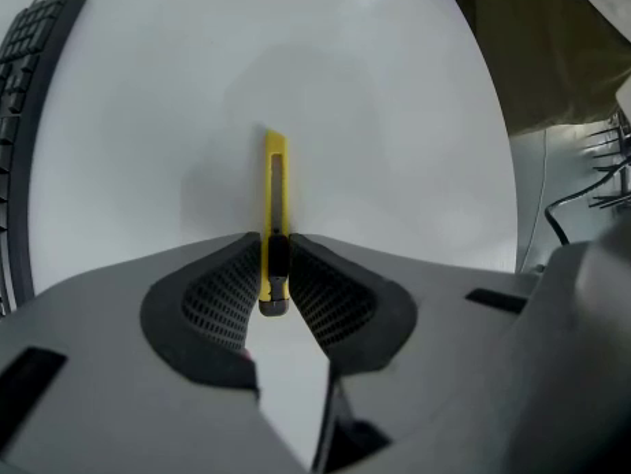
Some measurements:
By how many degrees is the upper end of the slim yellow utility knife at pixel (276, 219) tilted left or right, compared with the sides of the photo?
1 degree right
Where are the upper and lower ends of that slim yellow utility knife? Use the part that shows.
(277, 130) and (274, 316)
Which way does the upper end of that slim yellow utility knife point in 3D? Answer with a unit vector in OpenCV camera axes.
x=-0.01, y=-0.99, z=-0.12
